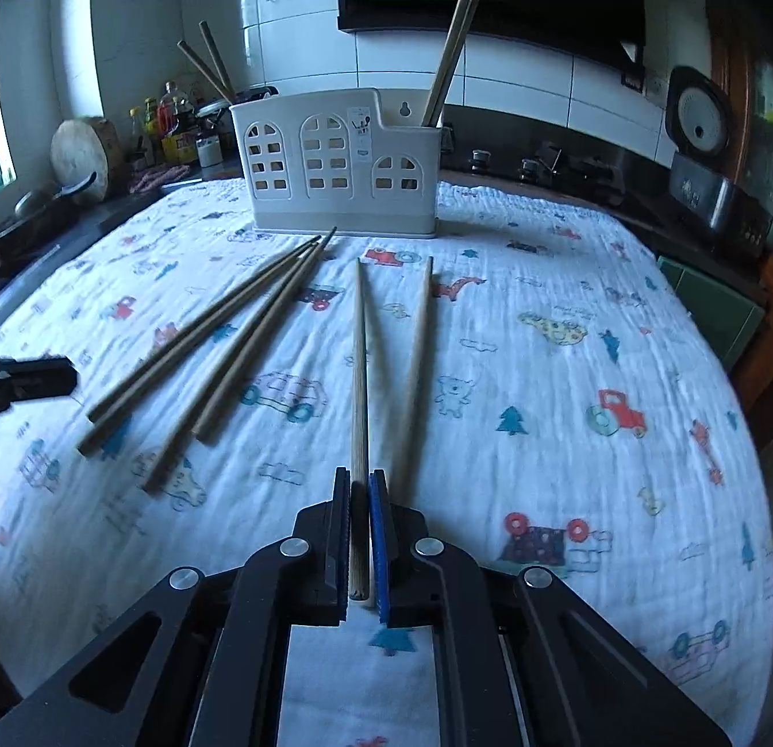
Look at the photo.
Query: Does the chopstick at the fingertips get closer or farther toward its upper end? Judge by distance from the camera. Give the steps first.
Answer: Ends: upper (358, 259); lower (361, 600)
Axis, lower to upper (right, down, forward): [-0.06, -0.65, 0.76]
Result: Farther
